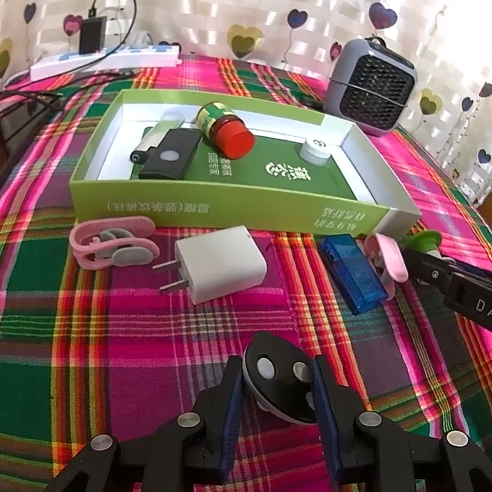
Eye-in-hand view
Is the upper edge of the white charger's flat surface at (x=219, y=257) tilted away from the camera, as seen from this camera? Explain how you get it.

Normal (right, down, forward): x=0.20, y=-0.60, z=-0.77
Result: Yep

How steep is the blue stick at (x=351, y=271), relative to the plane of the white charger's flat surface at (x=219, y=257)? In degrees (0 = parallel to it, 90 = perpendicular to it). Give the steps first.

Ends: upper (x=328, y=234); lower (x=373, y=309)
Axis, lower to upper (right, down, forward): x=-0.35, y=-0.76, z=0.54
Other normal: x=0.20, y=-0.60, z=-0.77
Result: 2°

